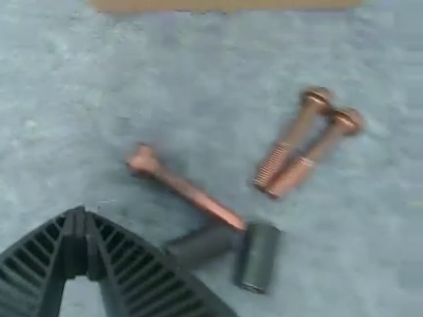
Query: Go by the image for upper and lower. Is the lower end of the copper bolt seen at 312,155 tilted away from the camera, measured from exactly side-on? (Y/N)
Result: N
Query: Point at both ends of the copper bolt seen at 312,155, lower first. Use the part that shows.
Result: 272,196 and 355,110
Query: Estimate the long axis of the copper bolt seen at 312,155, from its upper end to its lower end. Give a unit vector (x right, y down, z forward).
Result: (-0.66, 0.66, -0.37)
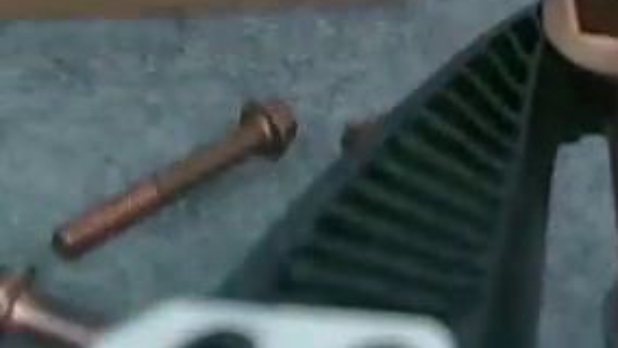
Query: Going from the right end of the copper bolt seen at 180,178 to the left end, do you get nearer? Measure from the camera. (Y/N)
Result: Y
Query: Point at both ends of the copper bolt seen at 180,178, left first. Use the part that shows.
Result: 55,251 and 293,112
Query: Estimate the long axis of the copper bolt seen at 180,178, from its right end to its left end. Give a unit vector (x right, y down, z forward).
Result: (-0.71, 0.46, -0.54)
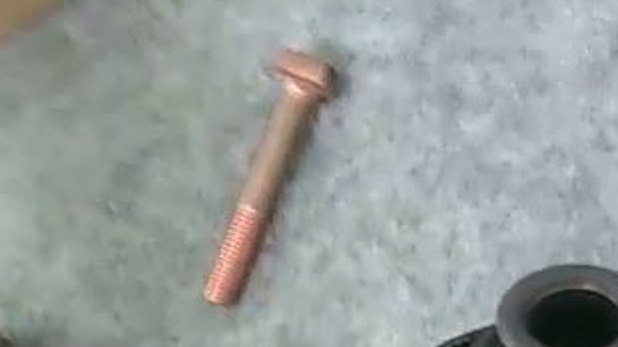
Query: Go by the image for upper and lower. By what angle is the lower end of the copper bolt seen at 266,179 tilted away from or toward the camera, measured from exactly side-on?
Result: Away from the camera by 3 deg
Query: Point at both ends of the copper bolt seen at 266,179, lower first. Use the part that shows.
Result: 217,305 and 313,57
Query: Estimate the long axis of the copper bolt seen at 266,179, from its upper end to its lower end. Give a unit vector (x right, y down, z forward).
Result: (-0.34, 0.94, 0.04)
